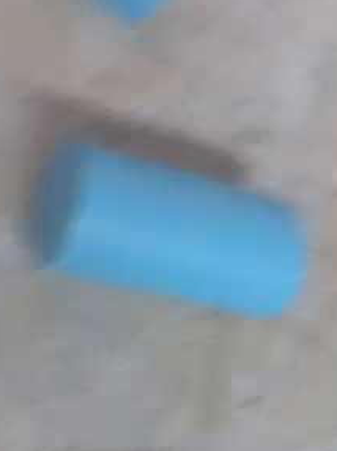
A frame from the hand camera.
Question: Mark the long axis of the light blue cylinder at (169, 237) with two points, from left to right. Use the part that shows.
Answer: (36, 190) and (300, 283)

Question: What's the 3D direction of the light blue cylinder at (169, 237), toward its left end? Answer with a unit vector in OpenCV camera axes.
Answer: (-0.86, -0.29, -0.43)

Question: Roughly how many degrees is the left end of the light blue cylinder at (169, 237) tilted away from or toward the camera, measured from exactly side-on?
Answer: Toward the camera by 26°

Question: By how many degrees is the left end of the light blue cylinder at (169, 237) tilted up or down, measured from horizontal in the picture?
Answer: Up by 19°

